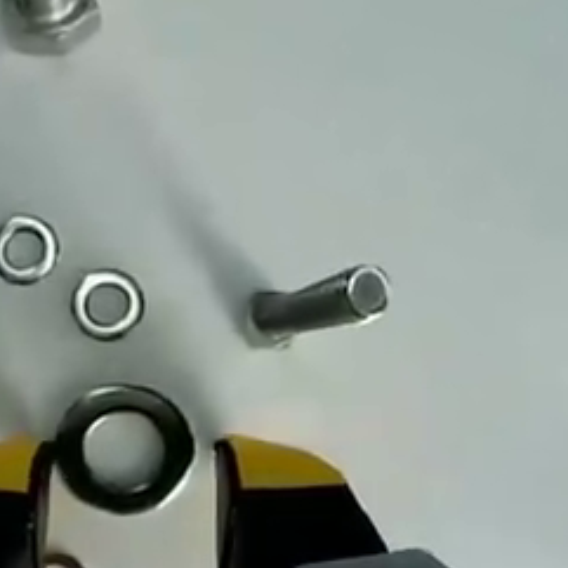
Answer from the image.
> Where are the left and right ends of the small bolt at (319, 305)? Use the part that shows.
(248, 322) and (389, 287)
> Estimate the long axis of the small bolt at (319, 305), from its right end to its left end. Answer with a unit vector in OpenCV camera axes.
x=-0.33, y=0.13, z=0.94
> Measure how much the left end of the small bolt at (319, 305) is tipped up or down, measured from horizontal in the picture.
Down by 14 deg.
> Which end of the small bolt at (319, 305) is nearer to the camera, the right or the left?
Right.
